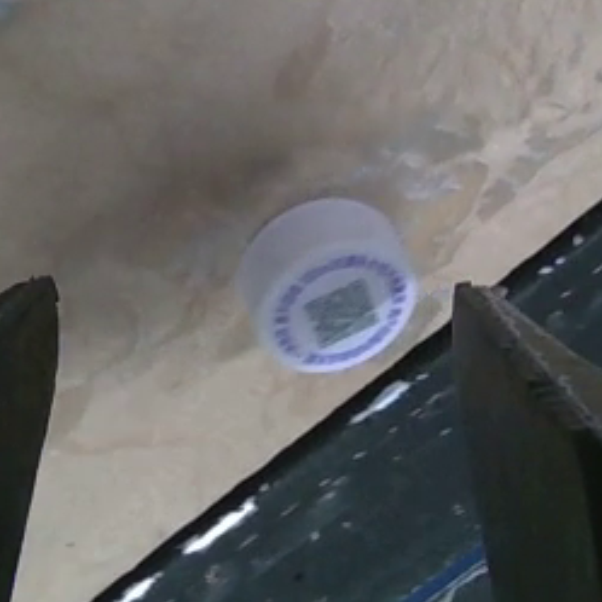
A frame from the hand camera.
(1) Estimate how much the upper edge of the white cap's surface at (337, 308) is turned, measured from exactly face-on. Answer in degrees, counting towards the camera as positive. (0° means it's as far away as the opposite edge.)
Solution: 39
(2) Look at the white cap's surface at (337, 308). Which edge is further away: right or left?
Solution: the right edge
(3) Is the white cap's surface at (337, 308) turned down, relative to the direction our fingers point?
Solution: no
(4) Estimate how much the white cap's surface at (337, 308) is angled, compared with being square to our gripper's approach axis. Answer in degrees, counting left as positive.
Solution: -16
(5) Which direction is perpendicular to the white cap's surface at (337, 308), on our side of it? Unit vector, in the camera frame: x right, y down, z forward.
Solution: [0.28, 0.60, -0.75]
